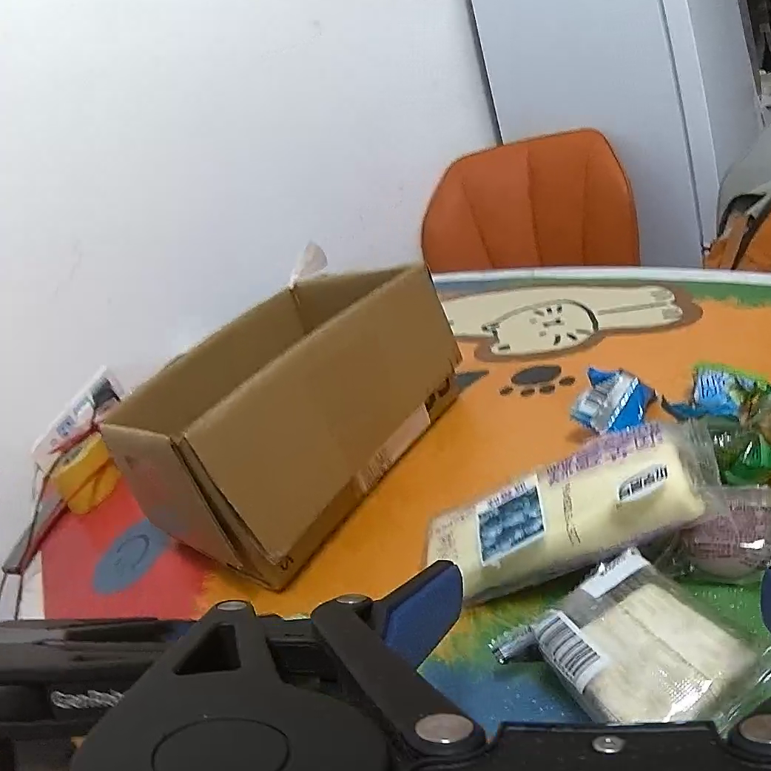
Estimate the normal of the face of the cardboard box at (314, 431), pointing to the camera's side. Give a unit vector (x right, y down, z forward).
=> x=0.69, y=-0.08, z=-0.72
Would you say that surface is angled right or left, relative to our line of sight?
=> right
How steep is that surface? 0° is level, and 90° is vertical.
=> 85°
